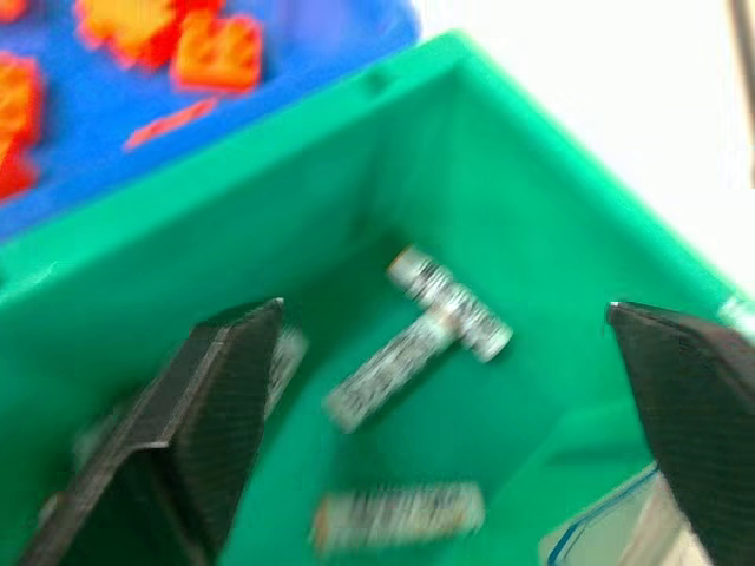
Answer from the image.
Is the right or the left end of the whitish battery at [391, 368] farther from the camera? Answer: right
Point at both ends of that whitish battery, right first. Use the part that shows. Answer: [448, 318] and [333, 418]
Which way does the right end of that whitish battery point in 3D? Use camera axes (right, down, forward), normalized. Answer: x=0.75, y=-0.59, z=0.28
